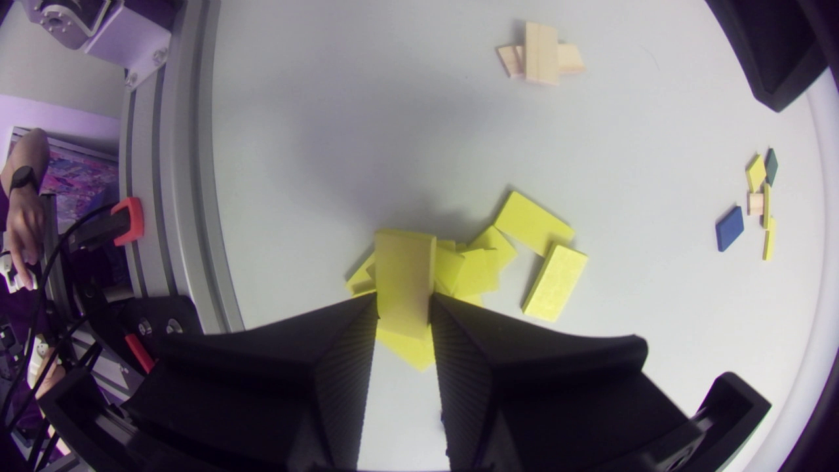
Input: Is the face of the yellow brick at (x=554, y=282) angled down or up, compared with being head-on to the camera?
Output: down
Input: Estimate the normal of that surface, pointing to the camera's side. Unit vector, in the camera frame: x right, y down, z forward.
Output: (-0.08, 0.15, -0.99)
